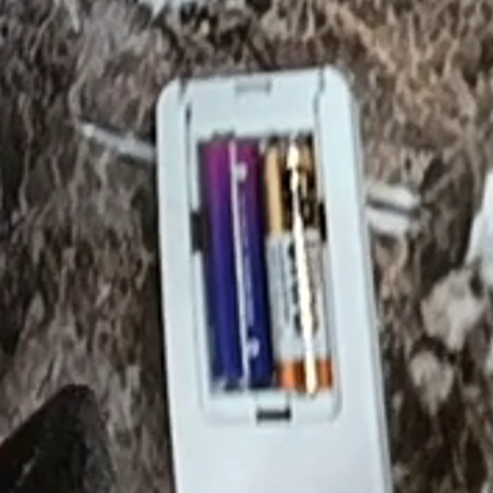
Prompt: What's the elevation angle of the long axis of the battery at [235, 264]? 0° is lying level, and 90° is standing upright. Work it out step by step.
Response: Ends: lower [244, 387]; upper [228, 140]
Axis, upper to lower (right, down, forward): x=0.05, y=0.99, z=-0.11
Up: x=-0.20, y=-0.10, z=-0.97
Result: 0°

